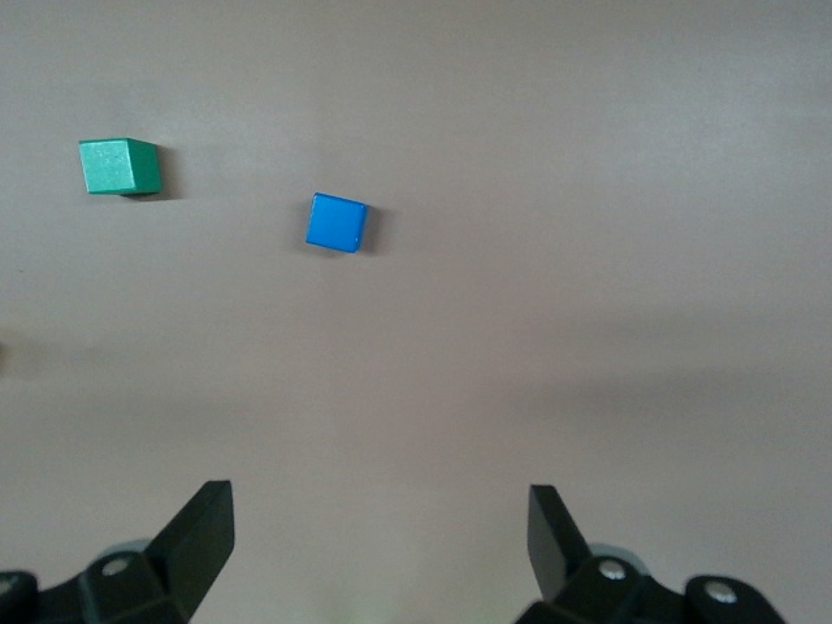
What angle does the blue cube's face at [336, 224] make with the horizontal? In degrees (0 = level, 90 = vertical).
2°
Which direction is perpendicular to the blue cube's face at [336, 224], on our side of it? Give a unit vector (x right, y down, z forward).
x=0.01, y=0.16, z=-0.99
